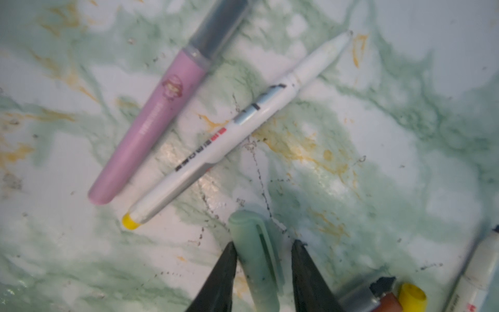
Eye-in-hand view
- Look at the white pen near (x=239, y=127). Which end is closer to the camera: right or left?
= The right end.
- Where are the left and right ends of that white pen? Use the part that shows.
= (x=124, y=226) and (x=352, y=32)
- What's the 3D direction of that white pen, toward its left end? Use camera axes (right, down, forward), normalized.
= (-0.78, 0.60, 0.20)
